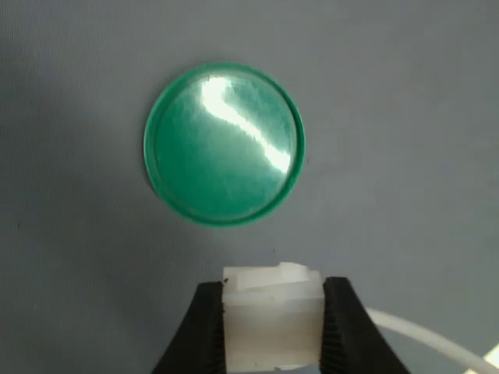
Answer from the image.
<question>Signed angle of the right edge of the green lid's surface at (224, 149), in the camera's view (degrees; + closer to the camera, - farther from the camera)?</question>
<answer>-5</answer>
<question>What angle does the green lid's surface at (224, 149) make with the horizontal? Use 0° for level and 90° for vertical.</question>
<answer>0 deg</answer>
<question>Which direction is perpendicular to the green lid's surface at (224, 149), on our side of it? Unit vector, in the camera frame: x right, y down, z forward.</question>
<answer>[0.14, 0.20, -0.97]</answer>
